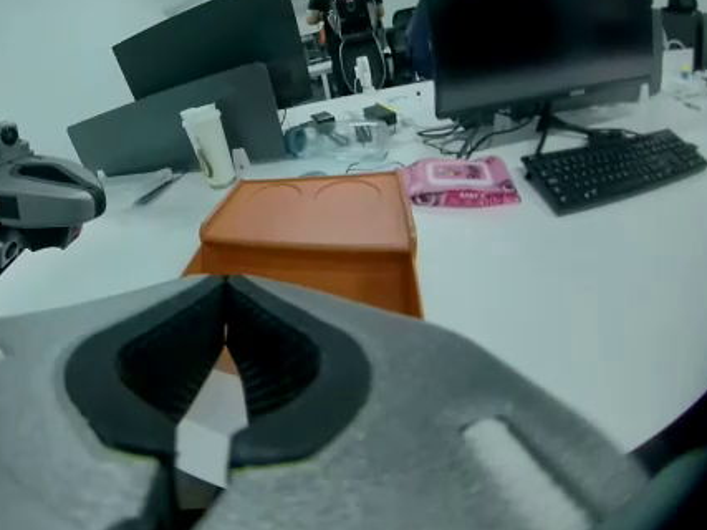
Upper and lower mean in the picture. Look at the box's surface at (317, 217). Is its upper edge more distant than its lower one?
yes
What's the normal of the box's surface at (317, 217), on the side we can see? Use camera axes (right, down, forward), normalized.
(-0.03, -0.66, -0.75)
